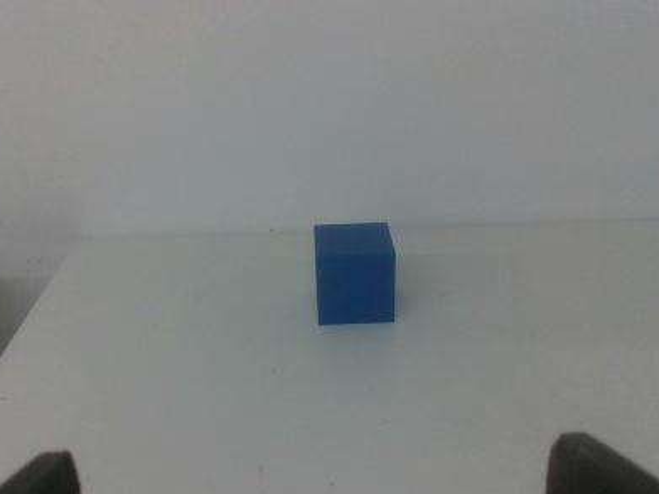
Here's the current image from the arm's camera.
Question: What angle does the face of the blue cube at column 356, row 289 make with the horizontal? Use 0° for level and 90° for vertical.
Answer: 84 degrees

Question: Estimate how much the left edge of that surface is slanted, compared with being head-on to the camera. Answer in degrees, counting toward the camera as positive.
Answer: 2

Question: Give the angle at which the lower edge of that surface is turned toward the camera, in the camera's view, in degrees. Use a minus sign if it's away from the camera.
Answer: -33

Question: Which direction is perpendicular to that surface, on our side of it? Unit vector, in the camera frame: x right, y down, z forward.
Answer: x=0.01, y=0.49, z=-0.87

